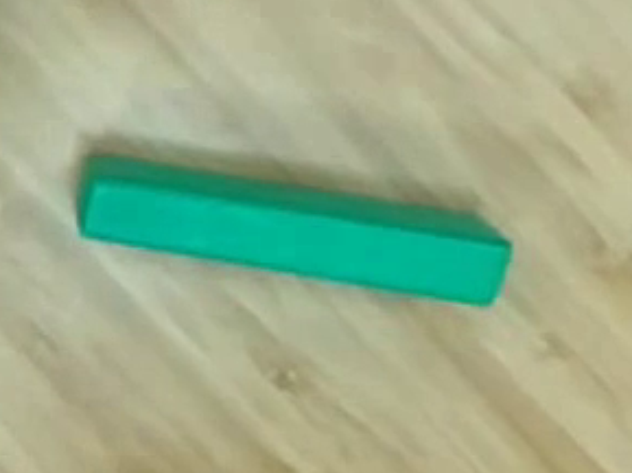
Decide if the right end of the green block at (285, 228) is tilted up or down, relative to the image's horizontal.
Down

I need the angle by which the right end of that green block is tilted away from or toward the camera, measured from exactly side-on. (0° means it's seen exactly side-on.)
13° away

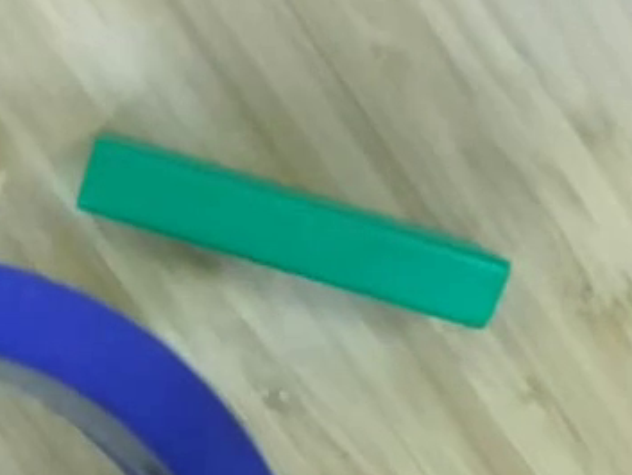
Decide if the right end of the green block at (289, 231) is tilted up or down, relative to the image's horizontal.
Down

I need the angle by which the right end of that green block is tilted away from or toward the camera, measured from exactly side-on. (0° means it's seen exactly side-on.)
11° away

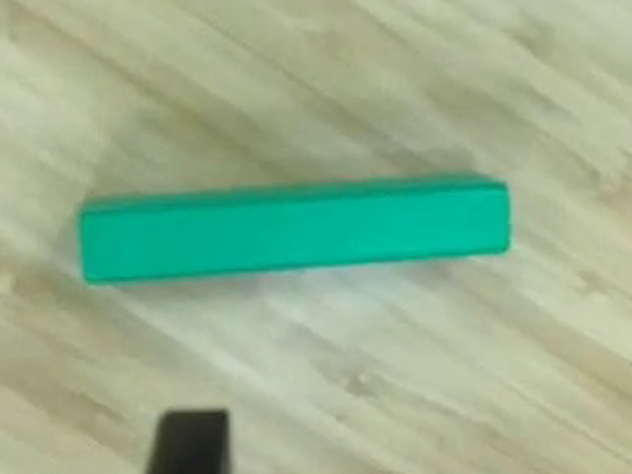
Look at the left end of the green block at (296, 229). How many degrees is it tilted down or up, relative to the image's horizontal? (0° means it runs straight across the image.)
5° down

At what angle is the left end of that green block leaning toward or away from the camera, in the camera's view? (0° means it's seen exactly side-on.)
7° toward

